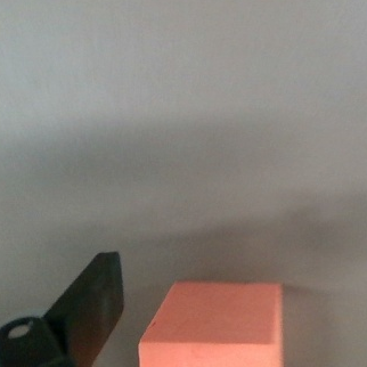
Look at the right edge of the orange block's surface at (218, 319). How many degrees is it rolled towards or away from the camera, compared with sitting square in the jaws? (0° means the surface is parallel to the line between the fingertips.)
2 degrees away from the camera
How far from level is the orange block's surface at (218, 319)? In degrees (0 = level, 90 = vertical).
88 degrees
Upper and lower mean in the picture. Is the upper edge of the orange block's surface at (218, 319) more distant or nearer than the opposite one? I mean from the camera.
More distant
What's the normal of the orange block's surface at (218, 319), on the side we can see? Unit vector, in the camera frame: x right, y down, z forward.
(-0.01, -0.98, -0.21)
